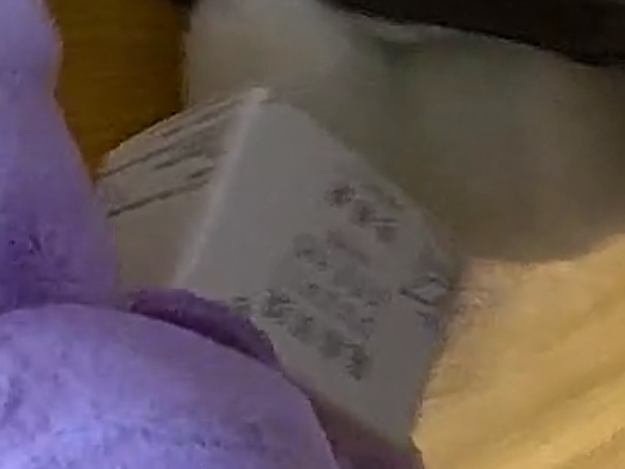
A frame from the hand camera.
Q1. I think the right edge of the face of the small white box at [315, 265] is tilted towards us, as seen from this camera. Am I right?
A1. No

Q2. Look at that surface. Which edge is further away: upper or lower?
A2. The upper edge

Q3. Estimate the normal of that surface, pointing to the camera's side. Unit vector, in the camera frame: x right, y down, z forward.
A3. [0.62, -0.14, -0.77]

